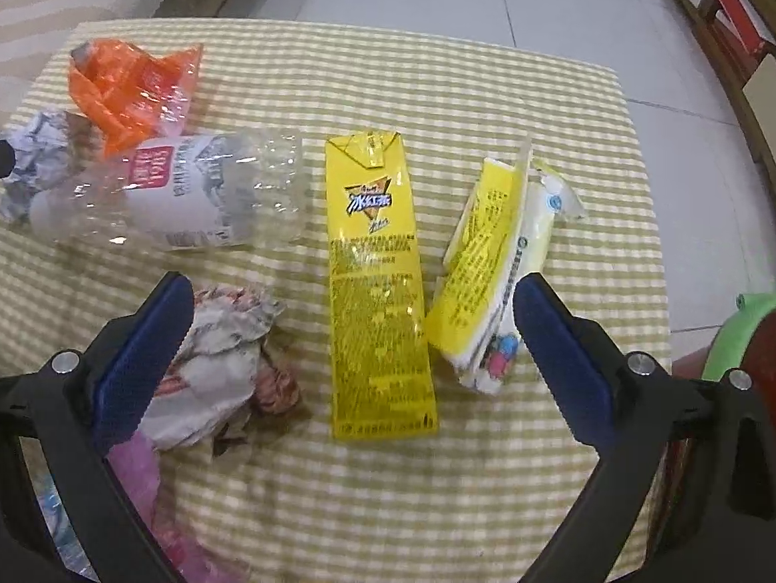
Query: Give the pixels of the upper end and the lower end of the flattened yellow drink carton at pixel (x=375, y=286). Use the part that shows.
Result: (x=363, y=131) and (x=385, y=439)
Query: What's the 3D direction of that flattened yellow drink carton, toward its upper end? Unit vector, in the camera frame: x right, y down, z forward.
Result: (-0.08, -0.95, 0.29)
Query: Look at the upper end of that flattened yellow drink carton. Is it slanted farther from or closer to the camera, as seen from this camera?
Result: farther
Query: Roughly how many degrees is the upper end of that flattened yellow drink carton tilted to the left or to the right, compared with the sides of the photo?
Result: 4° left
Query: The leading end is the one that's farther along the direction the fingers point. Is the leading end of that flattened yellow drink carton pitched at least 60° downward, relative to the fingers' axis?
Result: no
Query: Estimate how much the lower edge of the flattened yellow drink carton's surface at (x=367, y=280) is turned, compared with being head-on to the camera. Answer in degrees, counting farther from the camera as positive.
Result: -19
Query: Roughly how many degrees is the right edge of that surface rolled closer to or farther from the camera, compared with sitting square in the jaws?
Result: 3° closer
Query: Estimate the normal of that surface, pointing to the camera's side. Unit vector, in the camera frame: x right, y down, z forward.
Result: (0.02, -0.30, -0.95)
